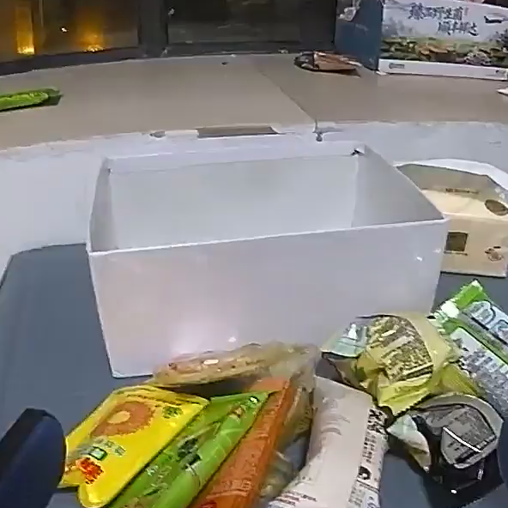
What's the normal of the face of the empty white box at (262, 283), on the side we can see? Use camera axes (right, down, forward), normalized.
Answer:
[0.20, 0.50, -0.84]
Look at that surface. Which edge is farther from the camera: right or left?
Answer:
Right.
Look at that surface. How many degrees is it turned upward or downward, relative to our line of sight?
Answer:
Down by 34 degrees.
